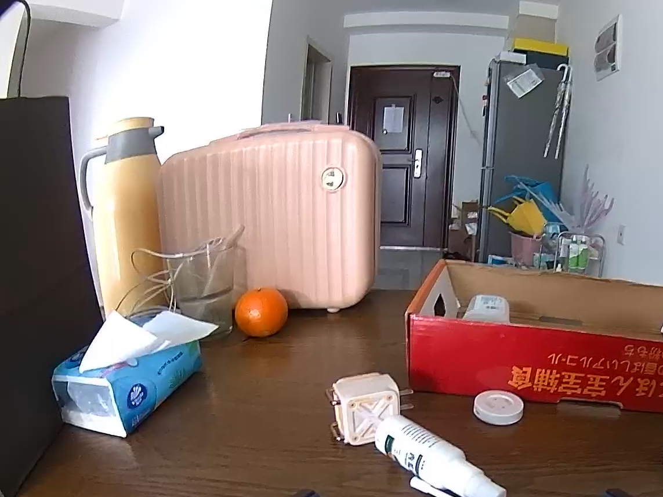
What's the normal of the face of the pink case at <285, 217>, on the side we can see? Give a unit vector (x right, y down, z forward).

[-0.18, 0.20, -0.96]

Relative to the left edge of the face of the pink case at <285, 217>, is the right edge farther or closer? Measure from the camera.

closer

